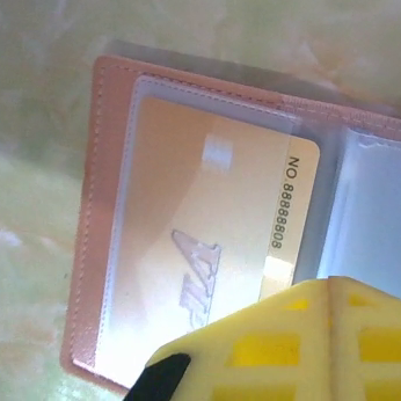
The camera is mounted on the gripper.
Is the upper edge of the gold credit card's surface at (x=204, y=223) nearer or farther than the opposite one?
nearer
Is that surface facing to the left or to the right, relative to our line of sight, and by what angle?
to the left by 31 degrees
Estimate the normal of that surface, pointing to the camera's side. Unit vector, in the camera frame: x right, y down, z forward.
(-0.50, 0.24, -0.83)
